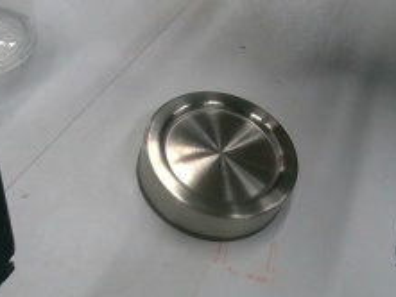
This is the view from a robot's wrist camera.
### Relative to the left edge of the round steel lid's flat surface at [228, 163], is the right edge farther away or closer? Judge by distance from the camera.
Farther away

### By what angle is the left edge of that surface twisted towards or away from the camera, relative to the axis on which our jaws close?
Towards by 11 degrees

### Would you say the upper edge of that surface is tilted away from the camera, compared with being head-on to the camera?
Yes

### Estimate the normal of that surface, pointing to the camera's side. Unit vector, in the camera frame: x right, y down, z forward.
x=0.23, y=-0.61, z=-0.76

